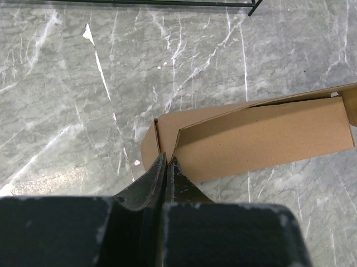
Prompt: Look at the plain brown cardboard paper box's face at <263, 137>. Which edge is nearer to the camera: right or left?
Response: left

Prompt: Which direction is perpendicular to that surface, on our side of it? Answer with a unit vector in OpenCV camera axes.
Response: [0.20, -0.01, -0.98]

